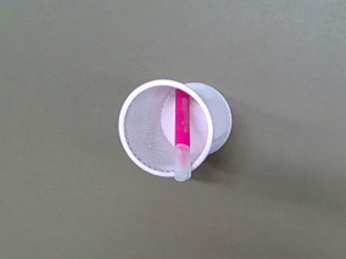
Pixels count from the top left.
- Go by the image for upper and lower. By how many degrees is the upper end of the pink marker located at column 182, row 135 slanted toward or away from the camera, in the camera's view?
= away from the camera by 49°
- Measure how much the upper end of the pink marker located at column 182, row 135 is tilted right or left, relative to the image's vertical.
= 0°
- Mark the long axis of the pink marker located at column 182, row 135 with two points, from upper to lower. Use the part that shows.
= column 182, row 89 and column 182, row 180
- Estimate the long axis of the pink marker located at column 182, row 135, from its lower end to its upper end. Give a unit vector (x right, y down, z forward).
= x=0.02, y=-0.66, z=0.75
